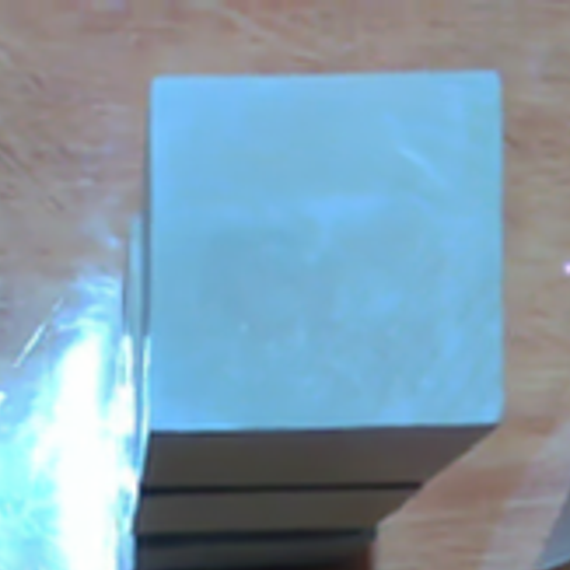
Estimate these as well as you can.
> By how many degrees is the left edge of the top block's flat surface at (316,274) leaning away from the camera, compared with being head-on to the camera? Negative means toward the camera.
-7
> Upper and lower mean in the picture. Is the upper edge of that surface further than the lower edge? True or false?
True
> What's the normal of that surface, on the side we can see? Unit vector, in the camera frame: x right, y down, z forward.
x=0.10, y=-0.27, z=-0.96
